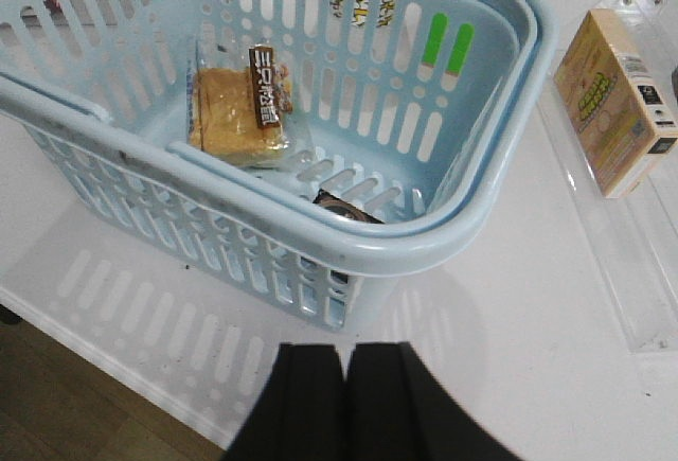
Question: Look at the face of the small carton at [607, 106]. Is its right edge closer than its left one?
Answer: yes

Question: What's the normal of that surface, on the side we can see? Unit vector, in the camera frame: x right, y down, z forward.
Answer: (-0.99, 0.03, -0.12)

